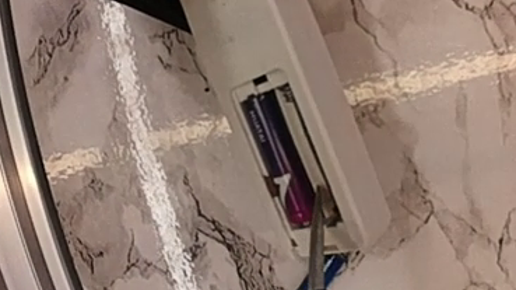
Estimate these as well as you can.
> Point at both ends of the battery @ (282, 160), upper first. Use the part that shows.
(256, 94) and (308, 225)
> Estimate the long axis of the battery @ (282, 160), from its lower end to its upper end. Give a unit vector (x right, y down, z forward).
[-0.37, -0.93, -0.05]
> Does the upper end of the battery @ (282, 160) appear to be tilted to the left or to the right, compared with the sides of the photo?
to the left
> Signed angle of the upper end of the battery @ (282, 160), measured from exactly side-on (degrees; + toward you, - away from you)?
6
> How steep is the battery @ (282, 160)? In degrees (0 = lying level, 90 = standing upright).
1 degree
